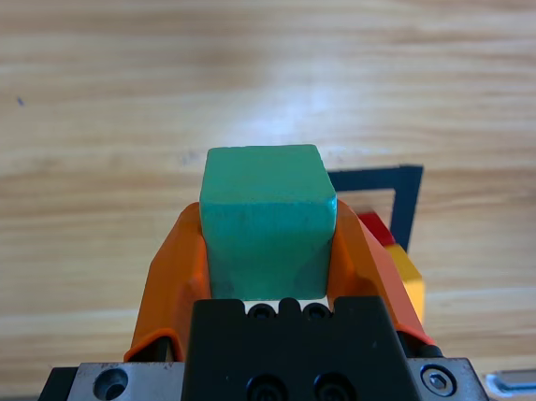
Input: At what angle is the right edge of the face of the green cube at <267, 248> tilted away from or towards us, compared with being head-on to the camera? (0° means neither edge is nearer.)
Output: 5° away
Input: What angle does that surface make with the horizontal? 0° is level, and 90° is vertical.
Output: 3°
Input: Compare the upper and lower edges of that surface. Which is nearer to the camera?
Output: upper
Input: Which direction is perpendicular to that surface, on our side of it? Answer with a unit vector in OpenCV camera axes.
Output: (0.07, 0.51, -0.86)
